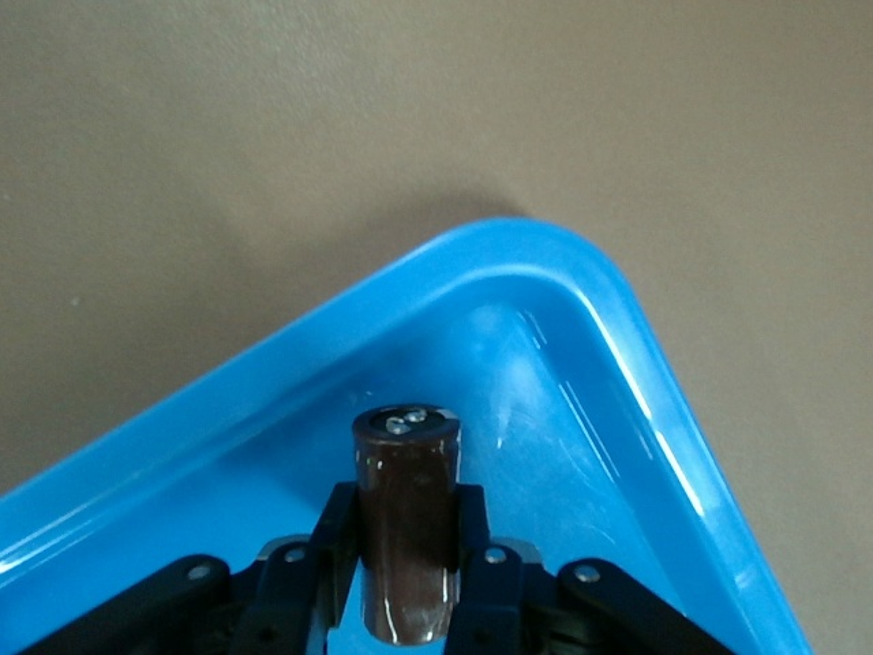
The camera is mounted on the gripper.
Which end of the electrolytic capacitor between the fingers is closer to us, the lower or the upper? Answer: upper
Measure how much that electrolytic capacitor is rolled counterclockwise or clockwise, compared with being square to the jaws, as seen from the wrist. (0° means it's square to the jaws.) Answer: 1° clockwise
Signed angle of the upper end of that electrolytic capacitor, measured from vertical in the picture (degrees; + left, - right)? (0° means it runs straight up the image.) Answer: 0
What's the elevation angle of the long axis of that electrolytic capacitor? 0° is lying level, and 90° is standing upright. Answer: 1°
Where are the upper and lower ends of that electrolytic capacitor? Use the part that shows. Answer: (410, 404) and (412, 645)
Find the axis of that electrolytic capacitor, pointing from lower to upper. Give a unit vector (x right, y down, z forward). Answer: x=0.00, y=-0.99, z=-0.15
